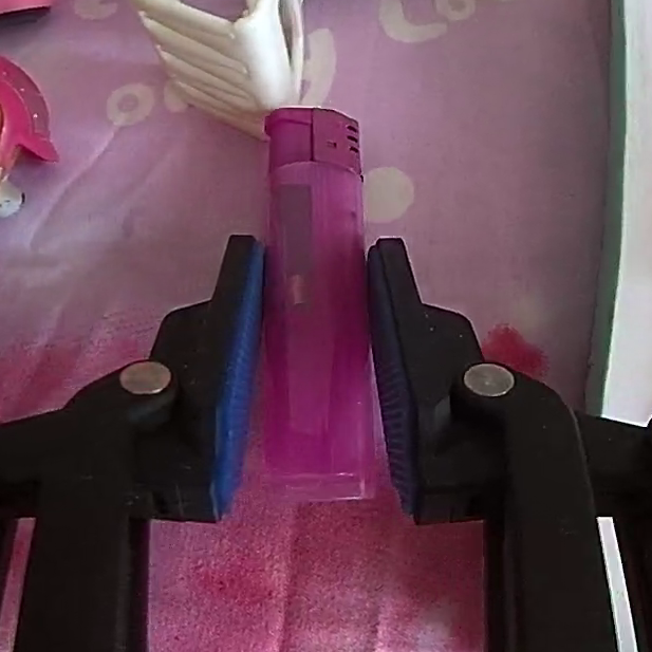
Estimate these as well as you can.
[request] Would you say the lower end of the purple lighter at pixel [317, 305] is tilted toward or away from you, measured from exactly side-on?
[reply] Toward me
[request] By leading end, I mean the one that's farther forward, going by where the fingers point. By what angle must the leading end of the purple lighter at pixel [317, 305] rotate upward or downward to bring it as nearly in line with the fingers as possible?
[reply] Turn it downward by 41 degrees
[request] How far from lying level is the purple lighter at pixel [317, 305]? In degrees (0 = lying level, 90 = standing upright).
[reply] 4 degrees
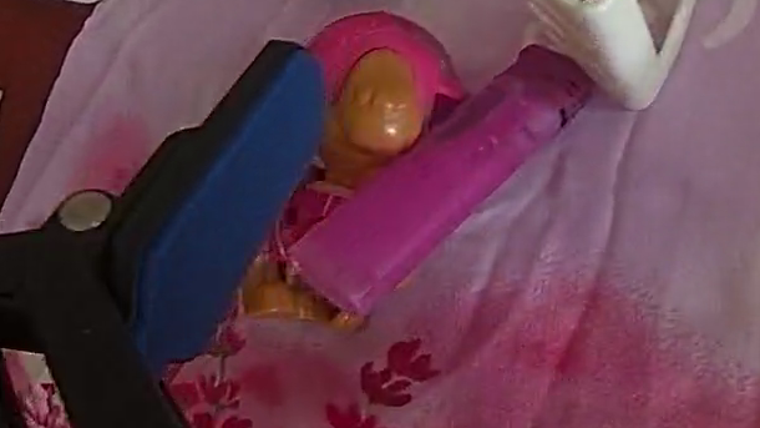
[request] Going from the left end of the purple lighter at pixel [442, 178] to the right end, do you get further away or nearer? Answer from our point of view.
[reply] Further away
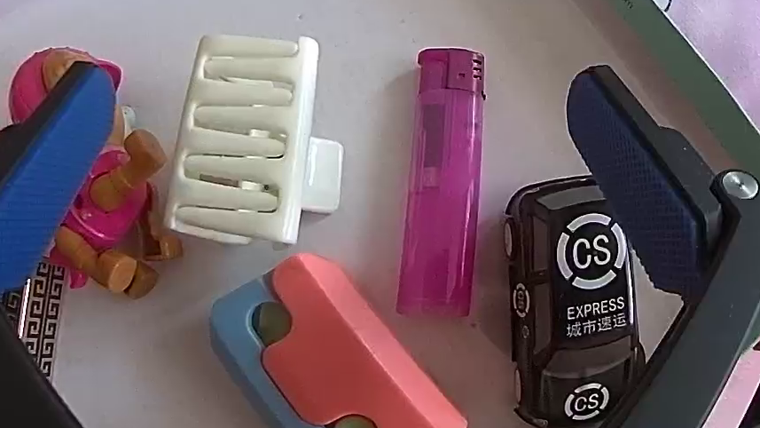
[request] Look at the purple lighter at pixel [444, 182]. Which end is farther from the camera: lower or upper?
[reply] The upper end
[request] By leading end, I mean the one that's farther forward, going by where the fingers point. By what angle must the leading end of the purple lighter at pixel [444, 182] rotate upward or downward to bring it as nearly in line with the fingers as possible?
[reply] Turn it downward by 38 degrees
